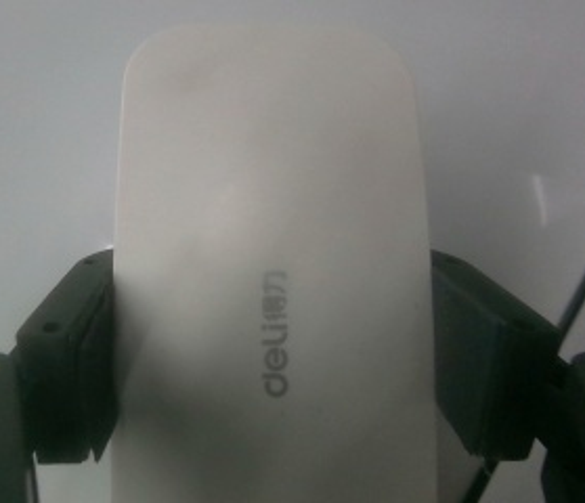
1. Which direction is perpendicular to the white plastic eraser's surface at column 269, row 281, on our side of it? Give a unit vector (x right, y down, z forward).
x=0.15, y=-0.15, z=-0.98
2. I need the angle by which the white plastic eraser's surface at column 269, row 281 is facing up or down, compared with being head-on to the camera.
up by 5°
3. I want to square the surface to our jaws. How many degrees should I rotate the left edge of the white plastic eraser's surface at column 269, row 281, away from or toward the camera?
0°
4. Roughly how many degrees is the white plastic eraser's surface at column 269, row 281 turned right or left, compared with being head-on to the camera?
right by 6°
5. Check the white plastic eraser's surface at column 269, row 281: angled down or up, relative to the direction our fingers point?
up
